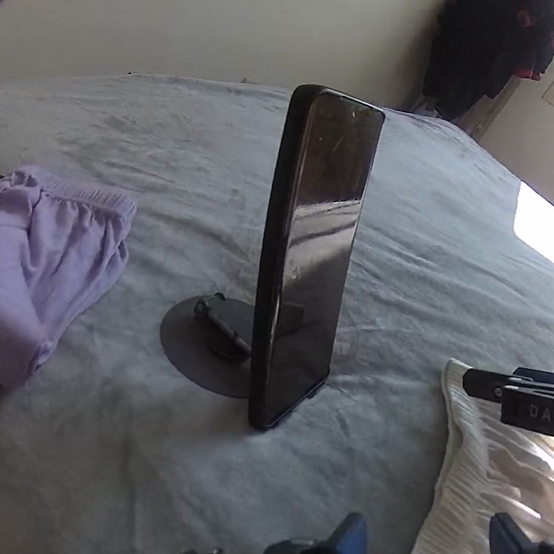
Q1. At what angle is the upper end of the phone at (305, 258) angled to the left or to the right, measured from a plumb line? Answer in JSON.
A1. {"direction": "left", "degrees": 15}

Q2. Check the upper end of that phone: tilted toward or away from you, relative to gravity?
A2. Away.

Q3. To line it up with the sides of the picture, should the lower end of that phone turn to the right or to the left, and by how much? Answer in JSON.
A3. {"turn": "right", "degrees": 11}

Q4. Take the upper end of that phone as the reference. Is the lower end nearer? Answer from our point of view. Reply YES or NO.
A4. NO

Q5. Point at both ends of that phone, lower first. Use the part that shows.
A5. (280, 431) and (346, 90)

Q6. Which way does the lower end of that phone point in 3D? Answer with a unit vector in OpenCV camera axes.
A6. (-0.13, 0.96, 0.26)

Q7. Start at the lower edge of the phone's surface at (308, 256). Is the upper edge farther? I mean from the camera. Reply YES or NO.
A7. NO

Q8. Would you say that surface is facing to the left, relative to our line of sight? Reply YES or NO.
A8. NO

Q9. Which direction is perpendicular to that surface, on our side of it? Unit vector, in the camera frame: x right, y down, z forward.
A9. (0.81, 0.26, -0.53)

